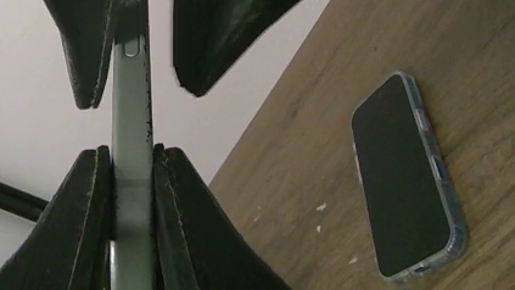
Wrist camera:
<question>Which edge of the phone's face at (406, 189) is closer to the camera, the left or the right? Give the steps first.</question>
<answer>Normal (right, down, forward): x=-0.88, y=-0.30, z=-0.36
Result: The right edge</answer>
